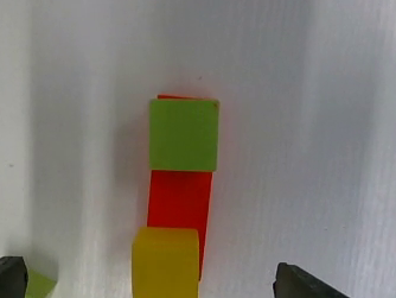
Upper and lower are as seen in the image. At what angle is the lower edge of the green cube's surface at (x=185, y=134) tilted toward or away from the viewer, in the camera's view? Away by 3 degrees.
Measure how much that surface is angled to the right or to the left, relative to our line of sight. Left by 2 degrees.
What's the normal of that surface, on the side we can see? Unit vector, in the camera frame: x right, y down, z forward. [-0.01, 0.08, -1.00]
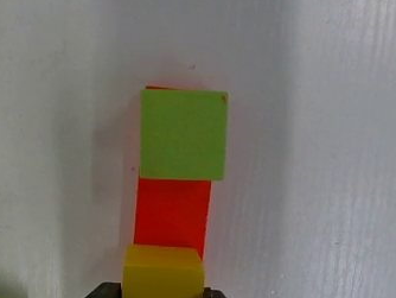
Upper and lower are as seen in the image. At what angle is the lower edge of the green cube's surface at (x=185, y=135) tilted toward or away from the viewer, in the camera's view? Away by 3 degrees.
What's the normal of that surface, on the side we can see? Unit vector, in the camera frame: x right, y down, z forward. [0.06, 0.08, -0.99]
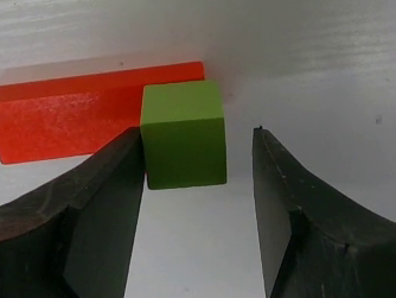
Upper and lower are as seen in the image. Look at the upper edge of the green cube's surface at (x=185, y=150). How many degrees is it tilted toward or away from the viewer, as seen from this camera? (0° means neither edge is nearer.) Toward by 30 degrees.
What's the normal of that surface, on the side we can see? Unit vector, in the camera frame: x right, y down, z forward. [0.08, 0.49, -0.87]
